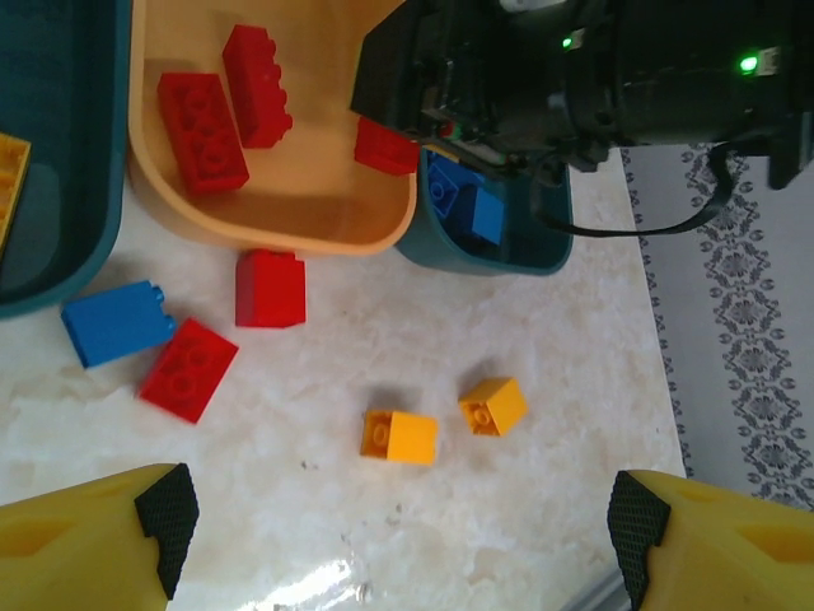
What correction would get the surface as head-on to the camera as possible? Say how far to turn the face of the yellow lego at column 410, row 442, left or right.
Turn it left by 39°.
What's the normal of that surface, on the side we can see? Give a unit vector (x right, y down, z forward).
[0.62, -0.13, -0.78]
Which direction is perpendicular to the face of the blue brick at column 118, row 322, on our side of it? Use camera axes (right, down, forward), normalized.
[0.61, -0.14, -0.78]
